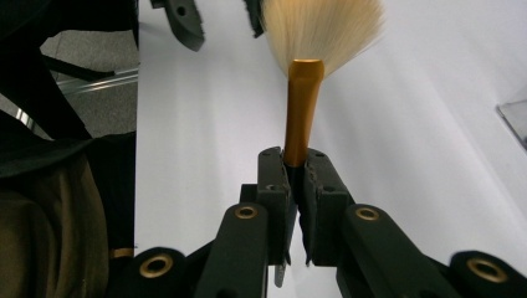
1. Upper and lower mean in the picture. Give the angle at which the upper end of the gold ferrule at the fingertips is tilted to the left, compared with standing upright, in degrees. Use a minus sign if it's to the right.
-5
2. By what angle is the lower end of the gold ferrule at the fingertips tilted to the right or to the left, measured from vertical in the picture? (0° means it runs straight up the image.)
7° left
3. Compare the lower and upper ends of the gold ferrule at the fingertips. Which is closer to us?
upper
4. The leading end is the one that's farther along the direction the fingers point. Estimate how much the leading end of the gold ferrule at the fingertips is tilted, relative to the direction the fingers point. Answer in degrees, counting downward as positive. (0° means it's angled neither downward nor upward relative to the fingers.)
72
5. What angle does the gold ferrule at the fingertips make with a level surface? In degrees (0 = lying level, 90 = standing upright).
63°
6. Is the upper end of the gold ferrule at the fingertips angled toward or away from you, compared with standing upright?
away
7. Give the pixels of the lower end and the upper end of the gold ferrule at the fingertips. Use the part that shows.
<293, 166> and <307, 58>
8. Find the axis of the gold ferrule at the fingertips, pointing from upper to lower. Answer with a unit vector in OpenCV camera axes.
(-0.04, 0.81, 0.59)
